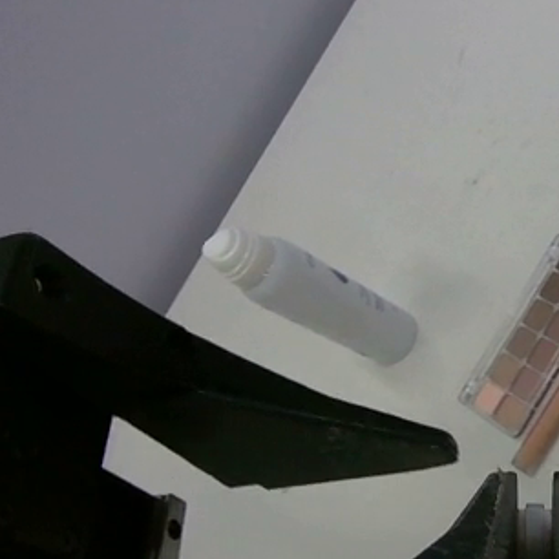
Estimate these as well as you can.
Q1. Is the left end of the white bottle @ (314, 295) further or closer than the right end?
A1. Closer.

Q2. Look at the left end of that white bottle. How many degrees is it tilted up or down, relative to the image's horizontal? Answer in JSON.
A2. {"direction": "up", "degrees": 28}

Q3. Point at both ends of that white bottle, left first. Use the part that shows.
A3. (207, 238) and (413, 347)

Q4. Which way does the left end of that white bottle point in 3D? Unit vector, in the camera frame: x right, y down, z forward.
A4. x=-0.75, y=-0.40, z=-0.52

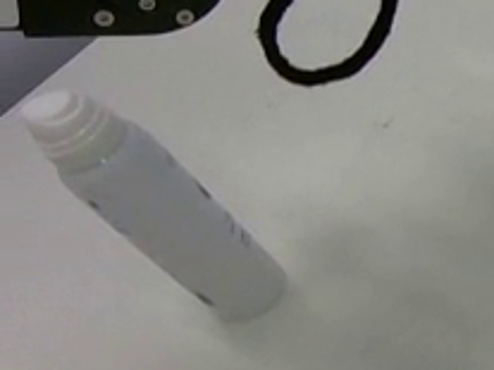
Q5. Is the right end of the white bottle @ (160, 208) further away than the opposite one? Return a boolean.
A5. True

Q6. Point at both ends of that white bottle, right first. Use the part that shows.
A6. (269, 310) and (37, 93)

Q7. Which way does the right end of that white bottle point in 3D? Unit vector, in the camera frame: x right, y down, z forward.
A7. x=0.52, y=0.63, z=0.58

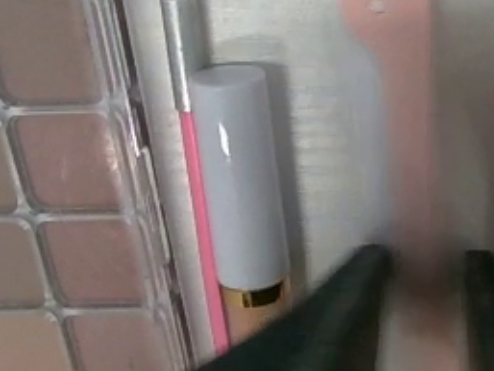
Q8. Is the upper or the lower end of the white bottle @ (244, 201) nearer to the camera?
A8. Upper.

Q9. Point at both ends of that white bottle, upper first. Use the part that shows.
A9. (226, 65) and (264, 337)

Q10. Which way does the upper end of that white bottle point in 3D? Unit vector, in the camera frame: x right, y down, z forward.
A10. x=-0.13, y=-0.94, z=-0.31

